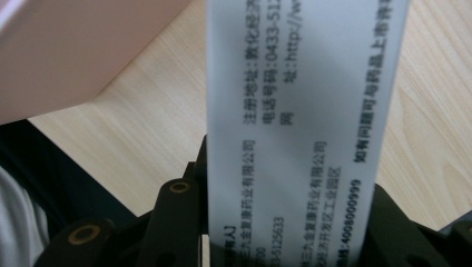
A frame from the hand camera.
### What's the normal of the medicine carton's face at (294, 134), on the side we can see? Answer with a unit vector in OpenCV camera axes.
(-0.05, 0.29, -0.96)

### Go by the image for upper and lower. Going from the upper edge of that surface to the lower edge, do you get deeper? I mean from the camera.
yes

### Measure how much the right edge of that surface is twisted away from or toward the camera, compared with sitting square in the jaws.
toward by 3°

